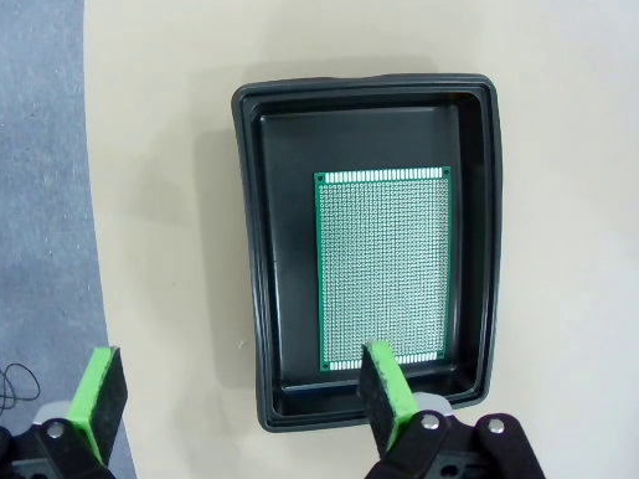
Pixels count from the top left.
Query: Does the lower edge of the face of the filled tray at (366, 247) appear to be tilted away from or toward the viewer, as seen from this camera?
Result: away
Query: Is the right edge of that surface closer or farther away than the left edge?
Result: farther away
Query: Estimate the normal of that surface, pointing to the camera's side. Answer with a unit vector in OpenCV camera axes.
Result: x=0.11, y=0.21, z=-0.97
